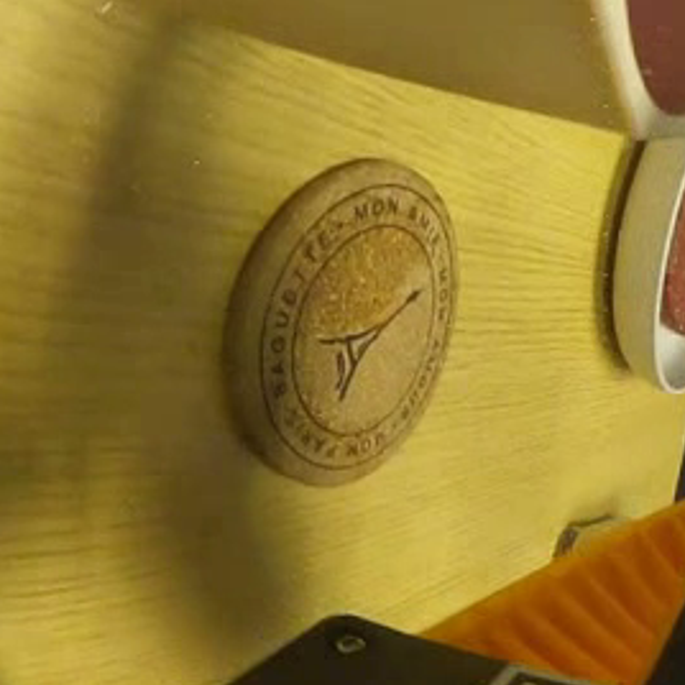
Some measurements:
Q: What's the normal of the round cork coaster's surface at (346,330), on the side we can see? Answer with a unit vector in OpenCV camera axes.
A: x=0.77, y=0.26, z=-0.59
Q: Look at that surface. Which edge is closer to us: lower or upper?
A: The upper edge
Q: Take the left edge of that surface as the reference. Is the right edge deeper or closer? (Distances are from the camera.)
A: Deeper
